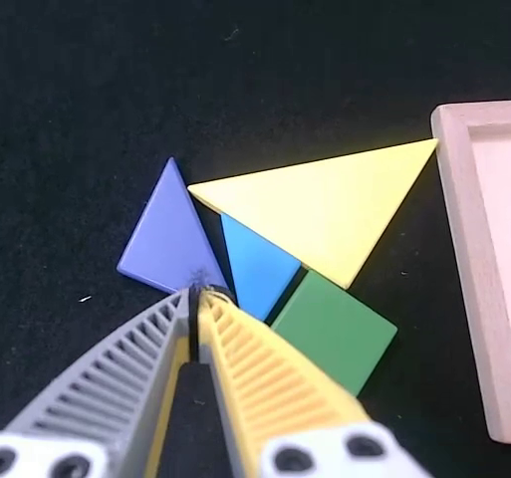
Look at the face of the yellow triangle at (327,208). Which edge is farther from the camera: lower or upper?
Upper
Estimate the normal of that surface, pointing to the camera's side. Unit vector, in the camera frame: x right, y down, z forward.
(0.04, -0.25, -0.97)
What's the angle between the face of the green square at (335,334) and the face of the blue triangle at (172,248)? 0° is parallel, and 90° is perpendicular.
7 degrees
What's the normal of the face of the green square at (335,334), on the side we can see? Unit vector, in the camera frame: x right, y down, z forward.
(0.06, -0.21, -0.98)
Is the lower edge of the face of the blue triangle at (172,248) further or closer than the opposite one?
Closer
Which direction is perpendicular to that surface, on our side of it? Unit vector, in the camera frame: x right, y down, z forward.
(-0.01, -0.31, -0.95)
